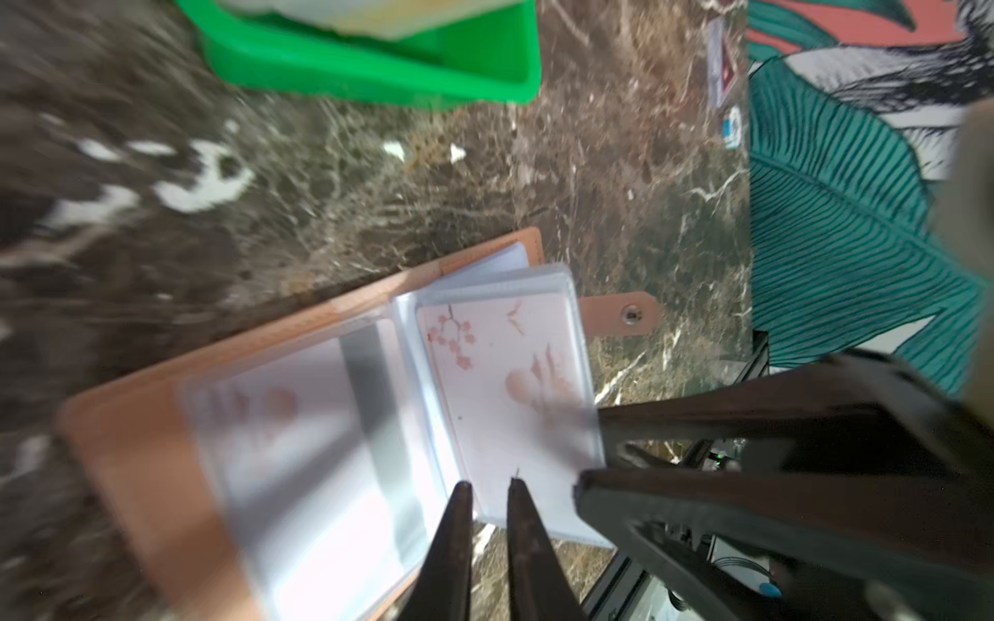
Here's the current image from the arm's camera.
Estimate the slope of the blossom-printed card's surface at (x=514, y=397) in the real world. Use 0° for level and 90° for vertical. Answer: 69 degrees.
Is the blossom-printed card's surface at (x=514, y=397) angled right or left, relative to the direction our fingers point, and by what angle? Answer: 27 degrees left.
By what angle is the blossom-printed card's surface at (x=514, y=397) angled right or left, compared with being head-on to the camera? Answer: 26 degrees left.
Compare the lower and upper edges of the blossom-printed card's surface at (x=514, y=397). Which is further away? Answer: Lower.
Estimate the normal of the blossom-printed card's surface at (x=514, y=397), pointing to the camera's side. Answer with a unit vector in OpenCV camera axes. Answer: x=-0.42, y=0.33, z=-0.85
